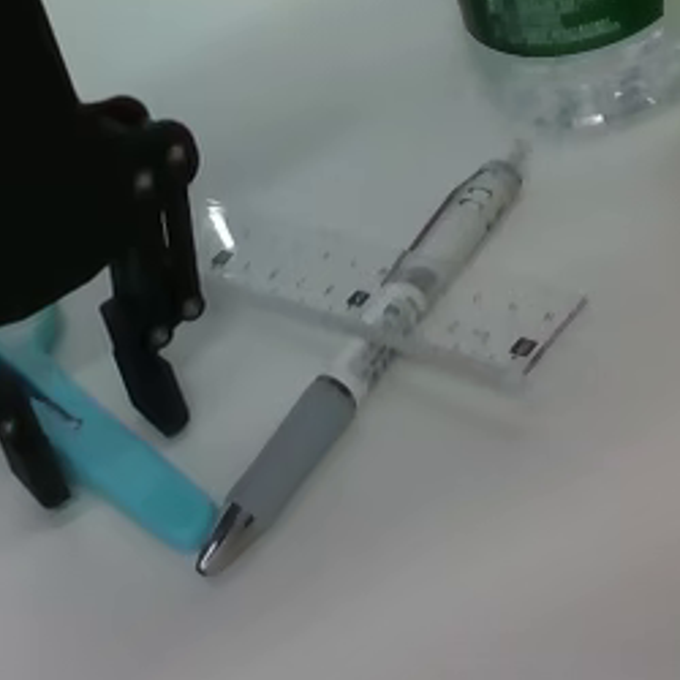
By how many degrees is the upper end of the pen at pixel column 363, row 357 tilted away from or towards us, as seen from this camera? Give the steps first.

Ends: upper column 518, row 144; lower column 205, row 576
Axis, lower to upper (right, down, forward): [0.52, -0.68, 0.52]
Result: 32 degrees away from us

